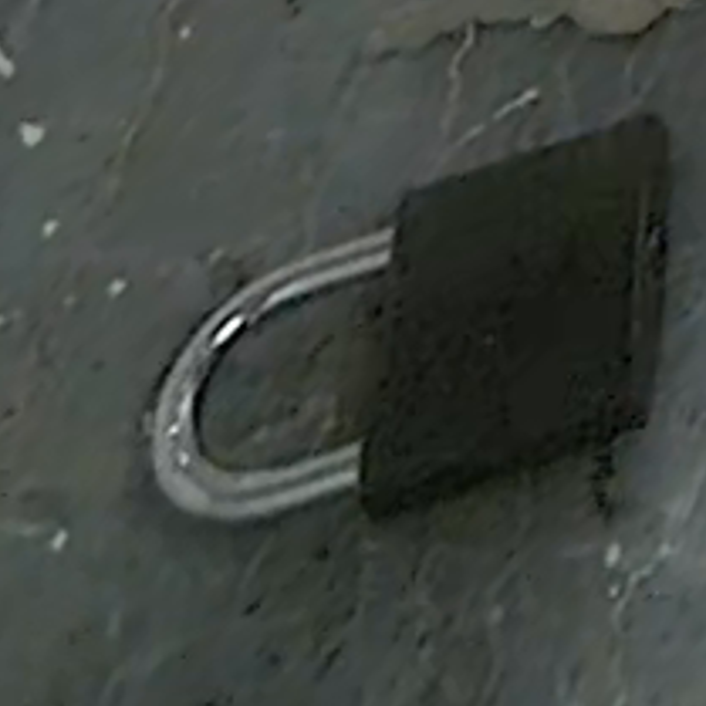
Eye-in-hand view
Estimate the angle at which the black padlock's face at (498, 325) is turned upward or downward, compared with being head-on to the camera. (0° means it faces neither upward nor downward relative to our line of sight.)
up by 21 degrees
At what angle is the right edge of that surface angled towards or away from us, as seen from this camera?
towards by 18 degrees
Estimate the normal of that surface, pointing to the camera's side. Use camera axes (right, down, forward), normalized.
x=-0.33, y=-0.34, z=-0.88
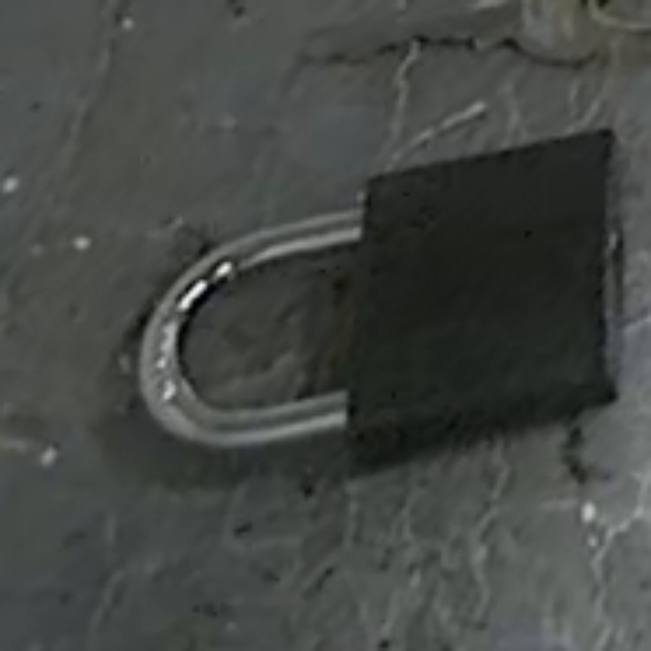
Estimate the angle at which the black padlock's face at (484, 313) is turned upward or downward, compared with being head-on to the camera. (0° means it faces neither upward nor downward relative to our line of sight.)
up by 25 degrees
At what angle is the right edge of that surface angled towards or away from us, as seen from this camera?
towards by 11 degrees
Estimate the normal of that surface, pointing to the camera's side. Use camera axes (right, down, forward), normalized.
x=-0.20, y=-0.43, z=-0.88
